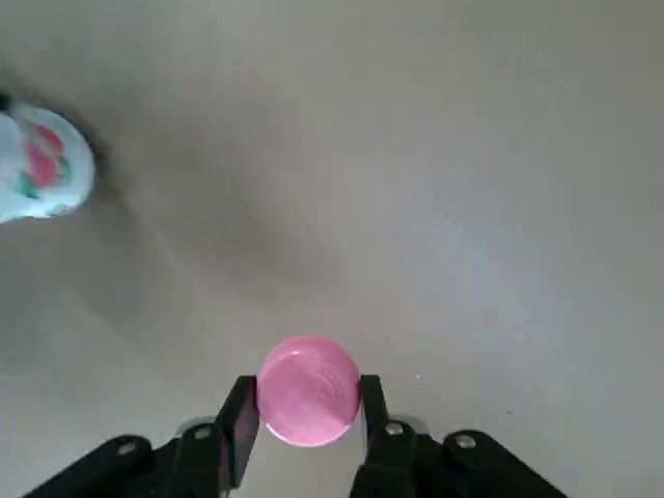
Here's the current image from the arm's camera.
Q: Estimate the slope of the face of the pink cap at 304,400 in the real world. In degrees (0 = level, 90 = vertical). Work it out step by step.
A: Normal (right, down, forward): x=-0.04, y=-0.01, z=-1.00
Up: x=0.01, y=0.18, z=-0.98
Result: 11°
